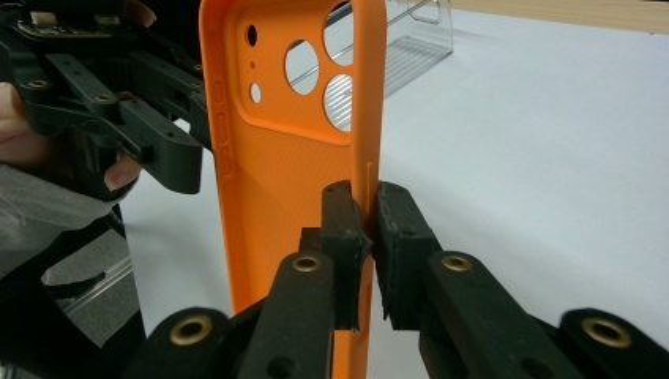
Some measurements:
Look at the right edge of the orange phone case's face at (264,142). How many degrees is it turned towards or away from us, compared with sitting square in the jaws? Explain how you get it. Normal (right, down, forward): x=-0.48, y=0.20, z=-0.86
Line between the fingertips: x=1.00, y=0.01, z=0.01
Result: 29 degrees towards us
